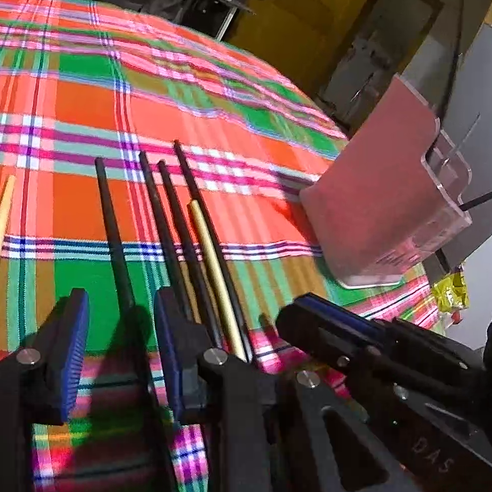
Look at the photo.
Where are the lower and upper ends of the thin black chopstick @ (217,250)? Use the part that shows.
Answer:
(253,361) and (174,140)
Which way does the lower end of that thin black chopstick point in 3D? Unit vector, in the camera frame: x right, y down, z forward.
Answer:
x=0.36, y=0.86, z=-0.36
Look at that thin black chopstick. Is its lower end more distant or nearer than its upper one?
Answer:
Nearer
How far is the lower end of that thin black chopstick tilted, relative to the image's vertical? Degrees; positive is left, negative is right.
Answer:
-20
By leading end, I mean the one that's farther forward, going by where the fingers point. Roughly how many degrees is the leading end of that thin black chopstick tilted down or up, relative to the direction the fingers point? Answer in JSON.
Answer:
{"direction": "up", "degrees": 41}
